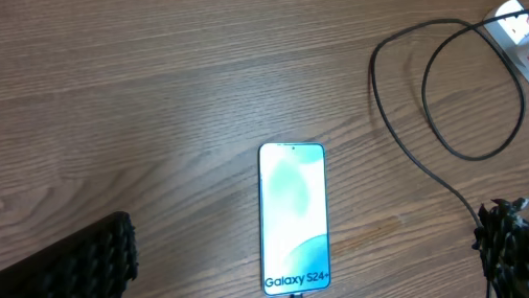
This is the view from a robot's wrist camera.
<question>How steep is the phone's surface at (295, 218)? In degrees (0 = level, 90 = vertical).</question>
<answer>1 deg</answer>
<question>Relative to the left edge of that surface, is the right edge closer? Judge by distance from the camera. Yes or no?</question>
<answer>no</answer>
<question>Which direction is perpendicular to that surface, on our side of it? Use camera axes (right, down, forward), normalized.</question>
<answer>(0.18, -0.06, -0.98)</answer>
